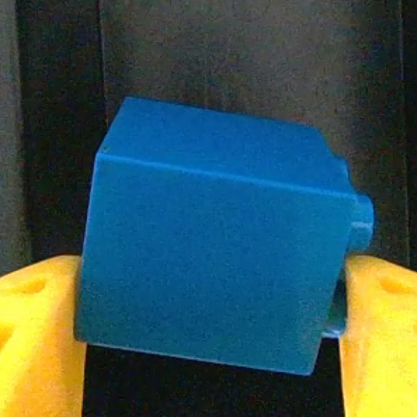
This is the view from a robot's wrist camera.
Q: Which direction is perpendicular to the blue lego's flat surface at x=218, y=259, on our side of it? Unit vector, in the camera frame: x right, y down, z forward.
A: [0.01, 0.42, -0.91]
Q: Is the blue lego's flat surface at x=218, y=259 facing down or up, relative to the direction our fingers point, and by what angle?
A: up by 14 deg
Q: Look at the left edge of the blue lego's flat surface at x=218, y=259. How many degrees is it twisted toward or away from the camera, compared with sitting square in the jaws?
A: toward by 1 deg
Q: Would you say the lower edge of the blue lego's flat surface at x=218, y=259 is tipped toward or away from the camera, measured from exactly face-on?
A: away
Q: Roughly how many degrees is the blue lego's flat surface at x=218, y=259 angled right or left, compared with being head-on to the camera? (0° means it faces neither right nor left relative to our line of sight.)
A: right by 2 deg
